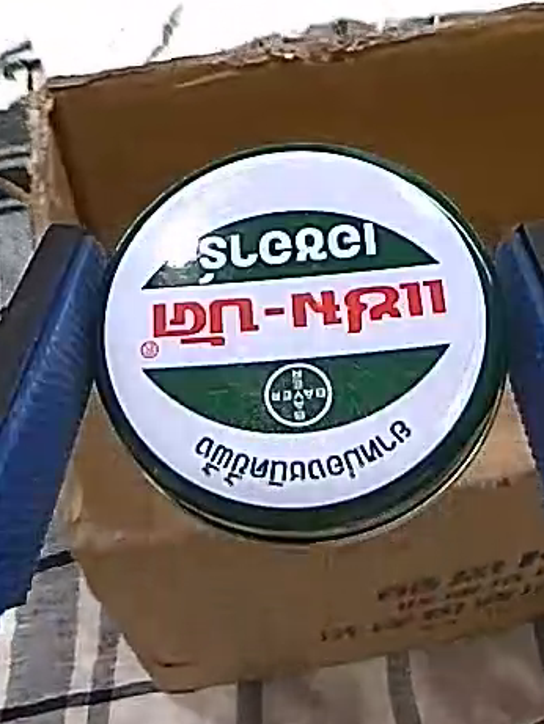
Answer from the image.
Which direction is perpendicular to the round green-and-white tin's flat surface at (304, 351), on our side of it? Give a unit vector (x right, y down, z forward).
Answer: x=-0.11, y=-0.27, z=-0.96
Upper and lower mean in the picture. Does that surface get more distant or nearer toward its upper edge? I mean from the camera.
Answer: More distant.
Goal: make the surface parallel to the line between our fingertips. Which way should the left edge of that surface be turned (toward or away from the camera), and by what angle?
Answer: Turn it toward the camera by 6°.
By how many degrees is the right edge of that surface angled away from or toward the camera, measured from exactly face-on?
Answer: Toward by 5°.
